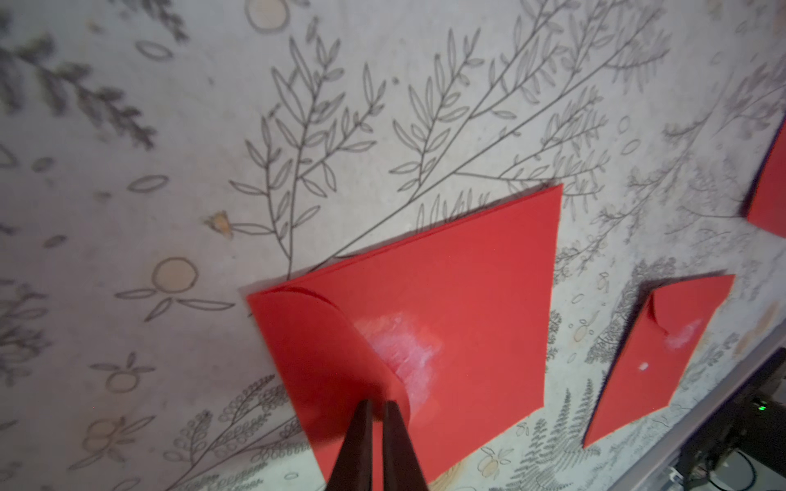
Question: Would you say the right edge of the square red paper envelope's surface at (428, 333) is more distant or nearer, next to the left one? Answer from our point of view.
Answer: more distant

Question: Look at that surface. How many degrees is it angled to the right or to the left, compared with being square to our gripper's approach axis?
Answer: 24 deg to the right

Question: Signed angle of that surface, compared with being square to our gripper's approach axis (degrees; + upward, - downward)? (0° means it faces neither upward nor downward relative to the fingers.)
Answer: 7

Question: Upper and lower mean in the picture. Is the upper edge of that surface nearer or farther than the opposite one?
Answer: nearer

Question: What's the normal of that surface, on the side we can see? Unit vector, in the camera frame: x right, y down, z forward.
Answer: (0.43, 0.28, -0.86)

